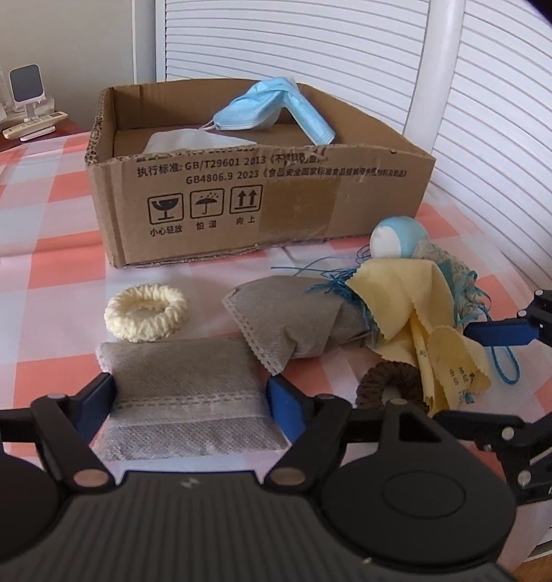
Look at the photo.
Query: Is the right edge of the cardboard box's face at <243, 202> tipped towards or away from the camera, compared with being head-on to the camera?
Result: Away.
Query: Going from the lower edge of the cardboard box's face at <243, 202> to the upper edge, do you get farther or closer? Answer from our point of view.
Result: Closer.
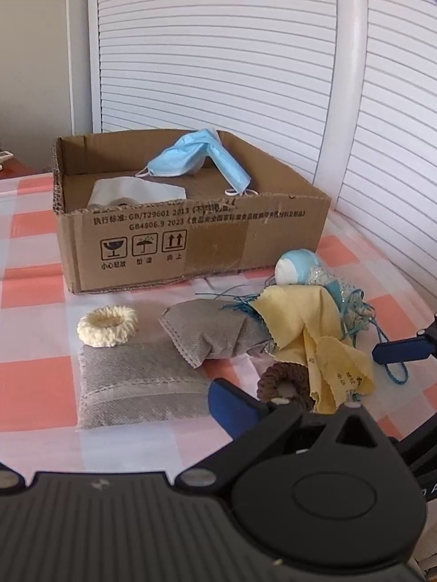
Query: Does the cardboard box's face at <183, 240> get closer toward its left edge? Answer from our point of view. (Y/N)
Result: Y
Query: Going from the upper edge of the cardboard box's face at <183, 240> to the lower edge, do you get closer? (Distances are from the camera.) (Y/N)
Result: N
